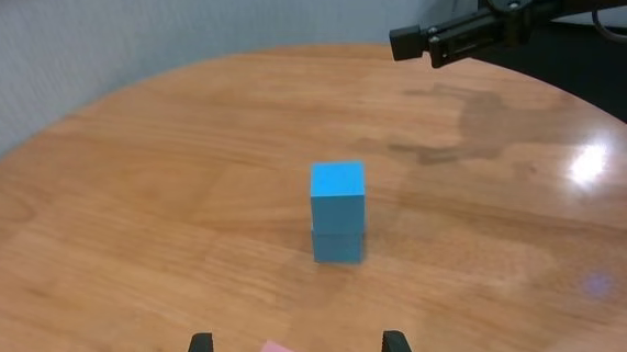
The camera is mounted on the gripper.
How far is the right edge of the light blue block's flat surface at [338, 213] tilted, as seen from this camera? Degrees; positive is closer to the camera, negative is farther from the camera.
2
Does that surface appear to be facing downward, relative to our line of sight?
yes
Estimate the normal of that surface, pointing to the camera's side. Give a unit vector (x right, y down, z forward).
[-0.06, 0.67, -0.74]
